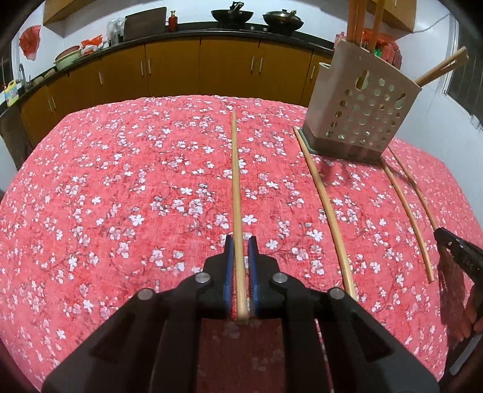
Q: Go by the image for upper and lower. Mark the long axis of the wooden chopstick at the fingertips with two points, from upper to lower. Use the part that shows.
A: (233, 108) and (242, 323)
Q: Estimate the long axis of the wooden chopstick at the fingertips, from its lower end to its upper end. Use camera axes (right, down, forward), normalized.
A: (-0.05, -0.75, 0.66)
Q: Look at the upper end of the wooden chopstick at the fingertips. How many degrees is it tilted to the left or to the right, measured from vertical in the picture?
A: to the left by 3°
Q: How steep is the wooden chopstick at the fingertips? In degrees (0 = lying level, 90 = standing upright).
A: 3°
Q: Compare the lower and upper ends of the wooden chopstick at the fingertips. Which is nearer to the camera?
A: the lower end
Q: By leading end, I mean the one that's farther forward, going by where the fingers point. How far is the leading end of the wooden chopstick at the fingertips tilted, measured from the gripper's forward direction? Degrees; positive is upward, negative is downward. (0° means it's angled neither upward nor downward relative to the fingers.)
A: 34
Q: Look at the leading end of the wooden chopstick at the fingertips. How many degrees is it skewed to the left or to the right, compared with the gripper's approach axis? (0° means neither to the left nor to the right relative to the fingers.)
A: to the left by 3°
